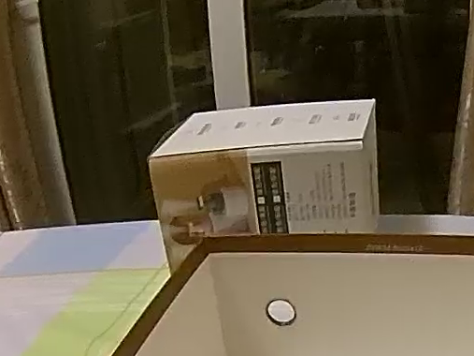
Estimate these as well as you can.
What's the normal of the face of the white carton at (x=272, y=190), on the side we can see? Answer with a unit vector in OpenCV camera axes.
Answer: [-0.23, 0.33, -0.92]
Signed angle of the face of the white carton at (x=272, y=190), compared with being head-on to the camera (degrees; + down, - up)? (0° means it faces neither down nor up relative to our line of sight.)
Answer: 21
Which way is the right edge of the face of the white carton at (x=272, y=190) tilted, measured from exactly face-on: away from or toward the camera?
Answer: toward
